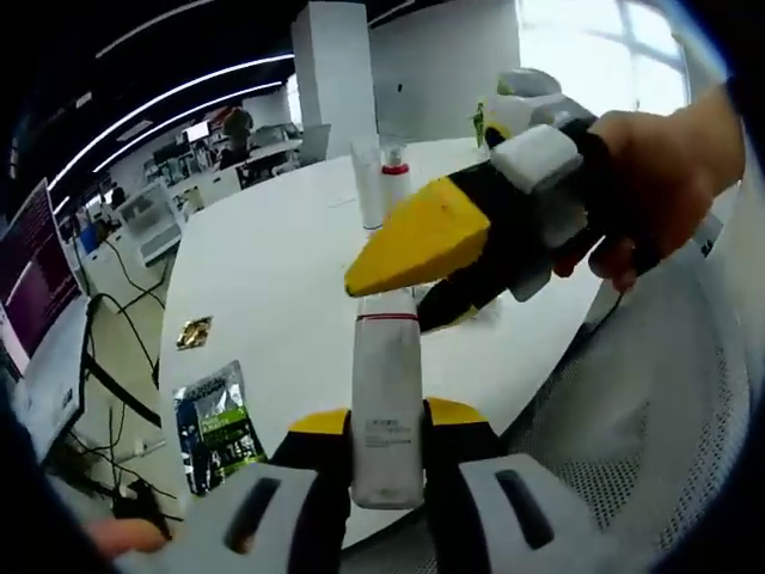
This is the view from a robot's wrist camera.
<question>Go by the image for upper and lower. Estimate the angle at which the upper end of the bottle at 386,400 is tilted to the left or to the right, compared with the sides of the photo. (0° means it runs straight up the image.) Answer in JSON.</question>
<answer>{"direction": "left", "degrees": 2}</answer>
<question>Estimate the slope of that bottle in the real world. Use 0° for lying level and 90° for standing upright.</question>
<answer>17 degrees.</answer>
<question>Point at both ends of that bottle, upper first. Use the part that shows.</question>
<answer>382,290 and 391,508</answer>
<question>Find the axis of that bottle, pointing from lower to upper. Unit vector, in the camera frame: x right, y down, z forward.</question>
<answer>x=-0.03, y=-0.85, z=0.52</answer>
